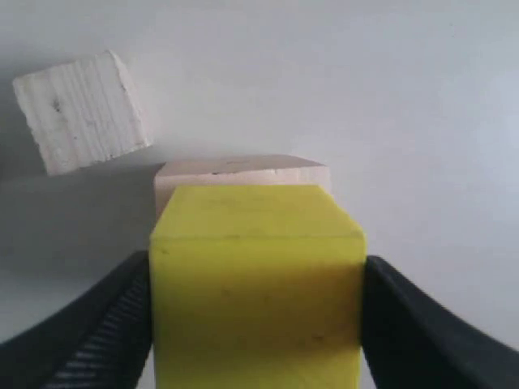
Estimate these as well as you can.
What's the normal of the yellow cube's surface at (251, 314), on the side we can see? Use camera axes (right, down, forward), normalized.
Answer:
x=0.08, y=0.20, z=-0.98
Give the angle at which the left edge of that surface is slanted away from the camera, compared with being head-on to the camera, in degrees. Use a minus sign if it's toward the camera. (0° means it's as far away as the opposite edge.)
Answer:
-4
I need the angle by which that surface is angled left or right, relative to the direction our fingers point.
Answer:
Right by 5 degrees
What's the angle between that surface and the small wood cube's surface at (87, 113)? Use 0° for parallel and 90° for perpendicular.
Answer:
4 degrees
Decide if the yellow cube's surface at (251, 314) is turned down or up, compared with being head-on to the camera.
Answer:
Down
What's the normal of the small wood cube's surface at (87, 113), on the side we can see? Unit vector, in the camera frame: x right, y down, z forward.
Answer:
x=0.14, y=0.15, z=-0.98
